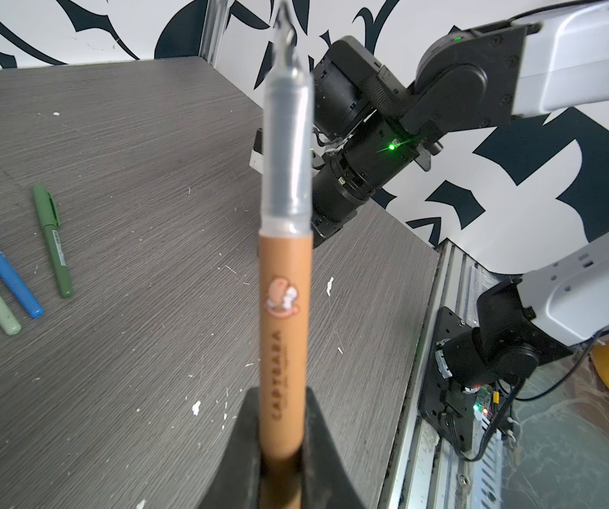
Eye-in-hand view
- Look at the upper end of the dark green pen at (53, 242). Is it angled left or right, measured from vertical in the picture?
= left
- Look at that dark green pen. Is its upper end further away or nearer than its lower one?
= further away
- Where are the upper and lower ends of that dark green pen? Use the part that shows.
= (39, 184) and (67, 297)
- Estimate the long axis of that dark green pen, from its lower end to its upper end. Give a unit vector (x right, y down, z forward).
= (-0.53, -0.79, 0.29)
